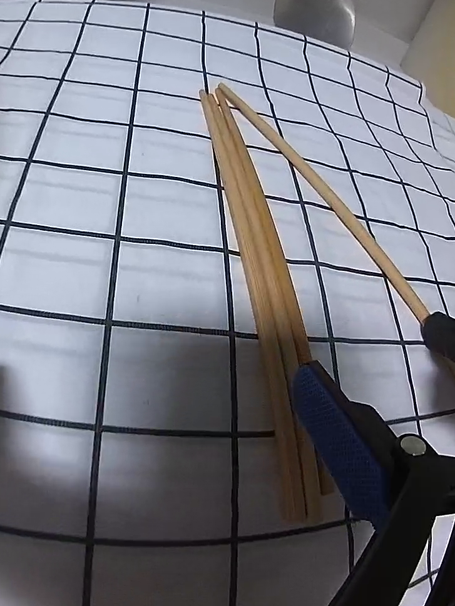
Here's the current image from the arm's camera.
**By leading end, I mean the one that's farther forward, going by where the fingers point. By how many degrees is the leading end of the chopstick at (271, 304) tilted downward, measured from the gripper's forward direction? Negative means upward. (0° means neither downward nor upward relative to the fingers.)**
-41

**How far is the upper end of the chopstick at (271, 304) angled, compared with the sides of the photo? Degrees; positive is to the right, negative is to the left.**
-11

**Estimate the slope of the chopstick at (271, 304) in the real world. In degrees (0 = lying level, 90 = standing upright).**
0°

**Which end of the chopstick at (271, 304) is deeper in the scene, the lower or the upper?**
the upper end

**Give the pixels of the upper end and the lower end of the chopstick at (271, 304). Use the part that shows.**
(213, 88) and (301, 524)

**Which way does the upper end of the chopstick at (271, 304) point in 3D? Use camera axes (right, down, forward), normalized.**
x=-0.14, y=-0.90, z=0.42

